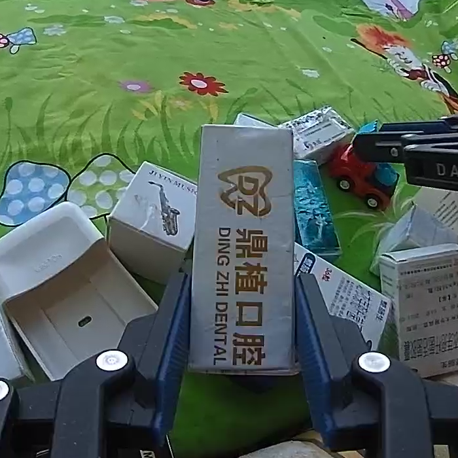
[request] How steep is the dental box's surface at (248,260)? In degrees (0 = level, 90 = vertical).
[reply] 26°.
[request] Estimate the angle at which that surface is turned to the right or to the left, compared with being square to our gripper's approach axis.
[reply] 0°.
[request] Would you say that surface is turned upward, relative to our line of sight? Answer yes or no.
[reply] Yes.
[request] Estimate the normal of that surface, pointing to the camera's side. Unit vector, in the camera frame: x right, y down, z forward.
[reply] (-0.01, -0.24, -0.97)
